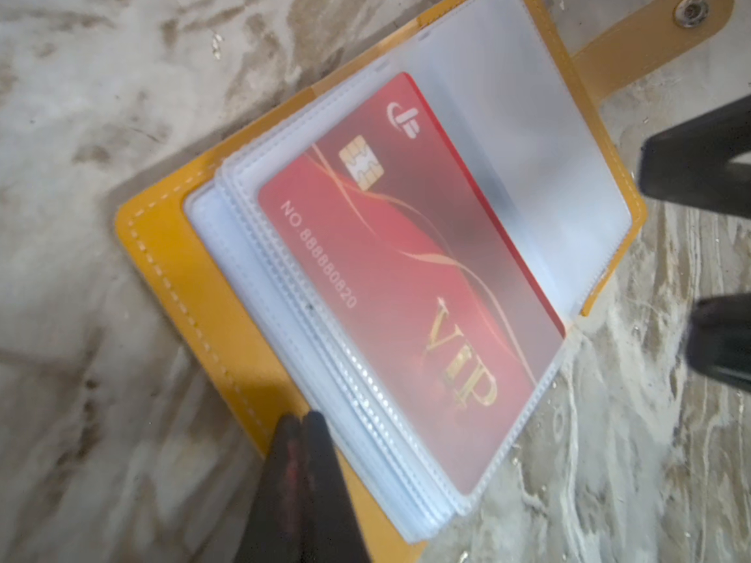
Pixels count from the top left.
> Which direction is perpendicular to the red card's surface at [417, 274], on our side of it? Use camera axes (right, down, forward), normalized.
x=0.56, y=-0.01, z=-0.83
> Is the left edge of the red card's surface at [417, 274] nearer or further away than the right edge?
nearer
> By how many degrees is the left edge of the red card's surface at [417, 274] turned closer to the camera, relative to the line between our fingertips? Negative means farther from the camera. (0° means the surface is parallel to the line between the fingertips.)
24
